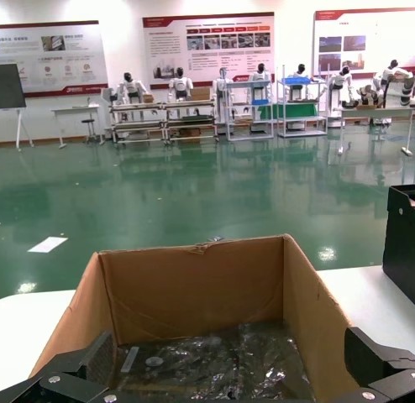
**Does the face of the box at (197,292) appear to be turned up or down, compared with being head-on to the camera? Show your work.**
Normal (right, down, forward): x=0.04, y=0.34, z=-0.94
Result: Down.

